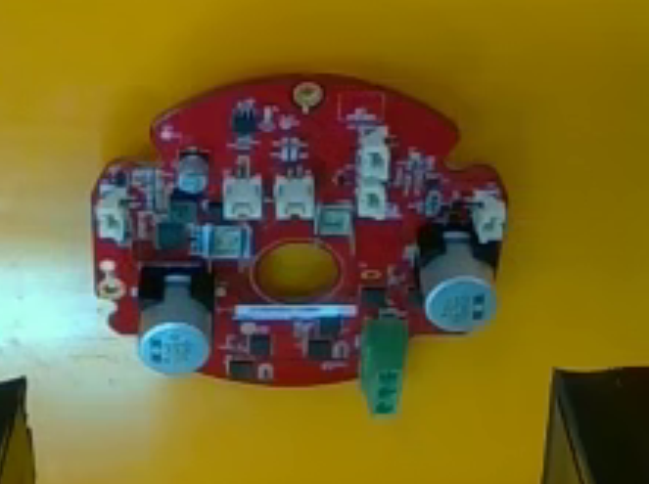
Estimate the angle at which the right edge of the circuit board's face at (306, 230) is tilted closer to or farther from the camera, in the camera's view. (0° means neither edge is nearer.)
3 degrees farther
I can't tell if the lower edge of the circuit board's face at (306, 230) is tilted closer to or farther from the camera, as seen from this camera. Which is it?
farther
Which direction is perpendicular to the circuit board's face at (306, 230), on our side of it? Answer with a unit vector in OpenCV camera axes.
[0.05, 0.67, -0.74]
